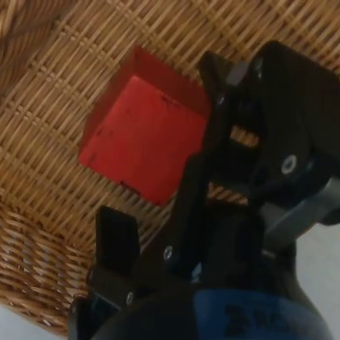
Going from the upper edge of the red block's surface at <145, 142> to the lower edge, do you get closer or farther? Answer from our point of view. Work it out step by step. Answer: Normal (right, down, forward): x=0.00, y=0.46, z=-0.89
Result: Farther.
